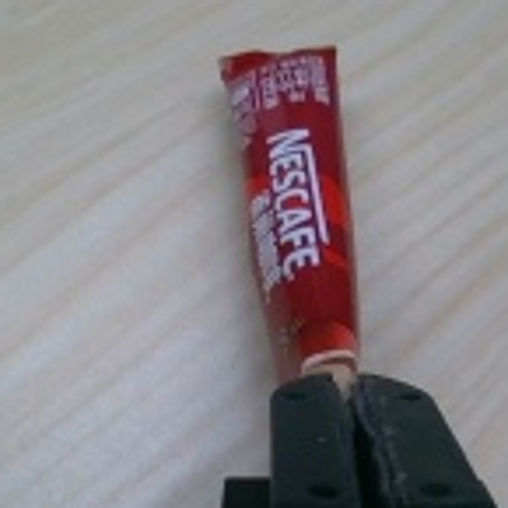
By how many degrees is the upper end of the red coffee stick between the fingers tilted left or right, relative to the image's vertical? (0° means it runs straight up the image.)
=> 6° left.
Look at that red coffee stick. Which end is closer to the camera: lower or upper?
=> Lower.
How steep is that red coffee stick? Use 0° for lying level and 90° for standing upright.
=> 8°.
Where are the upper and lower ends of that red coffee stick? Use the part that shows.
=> column 280, row 50 and column 316, row 393
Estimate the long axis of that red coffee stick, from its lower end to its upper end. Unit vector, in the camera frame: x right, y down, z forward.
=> x=-0.07, y=-0.85, z=0.52
